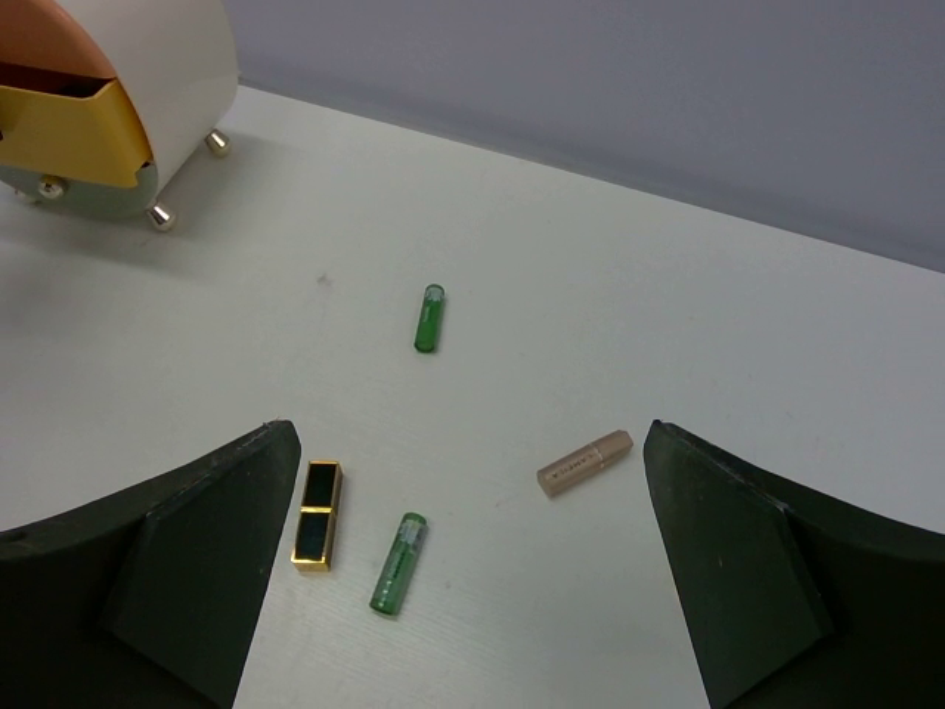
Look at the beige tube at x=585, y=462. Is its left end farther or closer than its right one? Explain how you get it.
Ends: left x=540, y=486; right x=631, y=438
Axis, right to left (right, down, forward): [-0.88, 0.39, -0.27]
Result: closer
